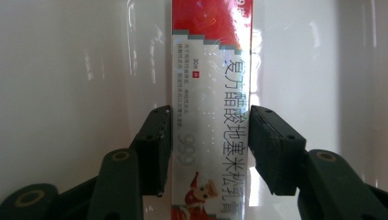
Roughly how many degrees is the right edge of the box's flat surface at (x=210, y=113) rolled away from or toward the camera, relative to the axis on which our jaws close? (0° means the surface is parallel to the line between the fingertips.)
4° toward.

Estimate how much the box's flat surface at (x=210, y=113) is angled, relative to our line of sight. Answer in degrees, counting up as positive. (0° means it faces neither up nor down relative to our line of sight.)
-2

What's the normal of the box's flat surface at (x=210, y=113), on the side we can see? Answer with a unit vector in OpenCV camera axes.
(-0.06, 0.03, -1.00)

